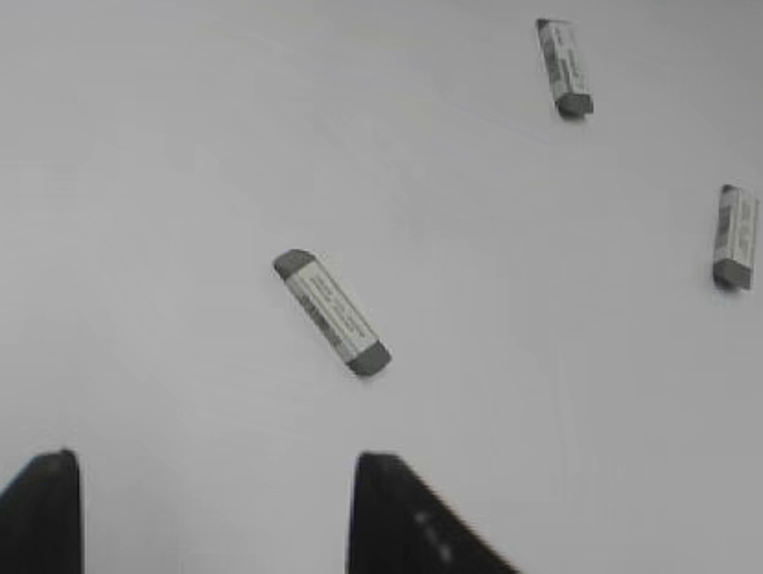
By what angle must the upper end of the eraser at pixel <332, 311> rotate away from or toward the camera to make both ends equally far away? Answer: turn it toward the camera by 5°
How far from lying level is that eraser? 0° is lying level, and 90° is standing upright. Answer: 1°
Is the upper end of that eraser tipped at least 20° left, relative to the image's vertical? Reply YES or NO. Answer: YES
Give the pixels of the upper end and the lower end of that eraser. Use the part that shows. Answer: <286, 252> and <378, 372>
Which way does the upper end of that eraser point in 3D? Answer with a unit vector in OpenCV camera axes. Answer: [-0.61, -0.79, 0.07]
